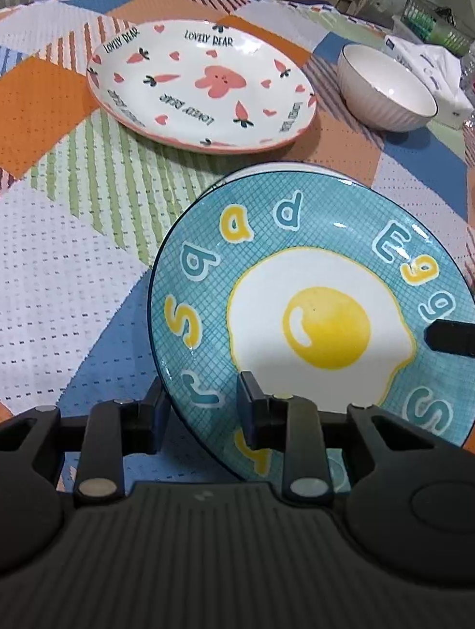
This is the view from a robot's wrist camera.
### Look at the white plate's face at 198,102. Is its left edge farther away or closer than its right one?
closer

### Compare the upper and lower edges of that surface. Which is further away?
the upper edge

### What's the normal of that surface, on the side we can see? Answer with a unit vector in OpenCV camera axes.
x=0.26, y=-0.30, z=-0.92

